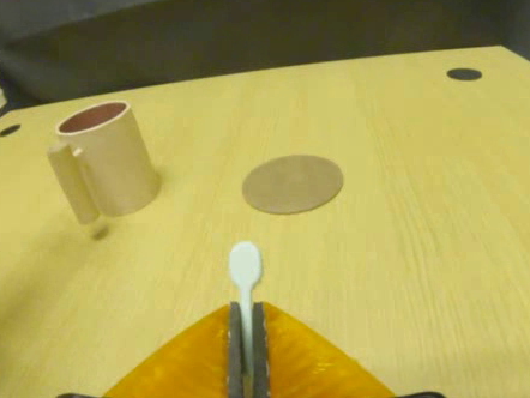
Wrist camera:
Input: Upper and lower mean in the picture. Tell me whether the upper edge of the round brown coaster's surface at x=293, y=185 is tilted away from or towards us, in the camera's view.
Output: Away.
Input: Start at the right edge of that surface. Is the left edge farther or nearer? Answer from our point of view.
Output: Farther.
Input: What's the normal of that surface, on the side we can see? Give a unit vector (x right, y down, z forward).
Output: [-0.19, -0.76, -0.62]
